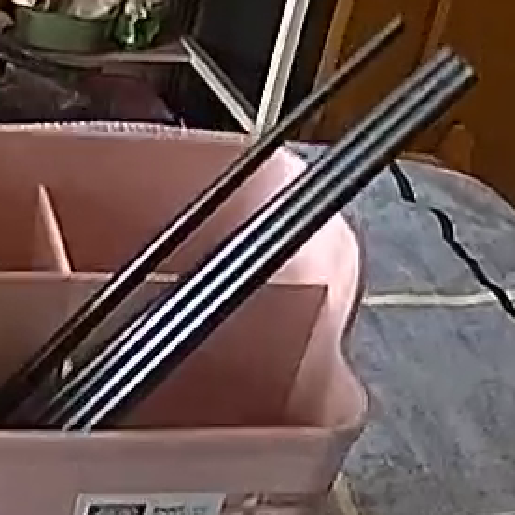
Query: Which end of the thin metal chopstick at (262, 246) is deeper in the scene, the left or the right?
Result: Left
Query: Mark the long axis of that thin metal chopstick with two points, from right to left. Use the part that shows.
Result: (465, 62) and (61, 435)
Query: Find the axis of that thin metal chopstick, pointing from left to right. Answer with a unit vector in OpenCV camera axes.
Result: (0.70, -0.65, -0.29)
